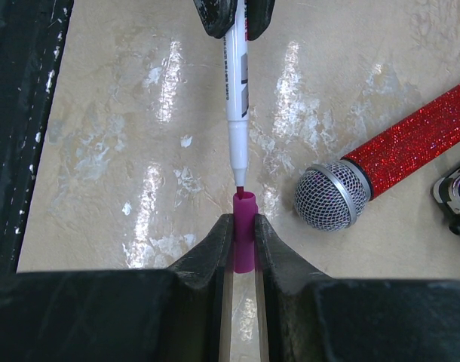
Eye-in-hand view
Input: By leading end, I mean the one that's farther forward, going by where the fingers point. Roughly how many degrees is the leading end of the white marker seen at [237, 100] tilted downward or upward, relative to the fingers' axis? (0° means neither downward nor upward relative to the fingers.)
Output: 58 deg upward
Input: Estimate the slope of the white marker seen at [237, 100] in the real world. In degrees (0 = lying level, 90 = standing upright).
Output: 21 deg
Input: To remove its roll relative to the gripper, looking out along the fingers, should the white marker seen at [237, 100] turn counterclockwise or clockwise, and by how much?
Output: Turn it 1 deg clockwise
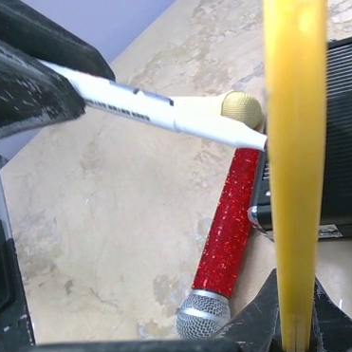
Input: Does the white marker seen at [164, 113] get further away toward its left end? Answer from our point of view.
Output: Yes
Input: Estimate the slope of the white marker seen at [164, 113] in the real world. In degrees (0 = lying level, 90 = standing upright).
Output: 26 deg
